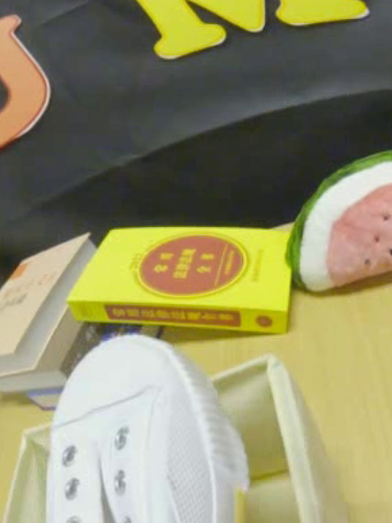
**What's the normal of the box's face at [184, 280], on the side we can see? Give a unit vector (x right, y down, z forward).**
[-0.12, -0.77, -0.62]

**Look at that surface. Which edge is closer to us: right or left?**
the right edge

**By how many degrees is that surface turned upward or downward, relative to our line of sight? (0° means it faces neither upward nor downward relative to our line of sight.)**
48° upward

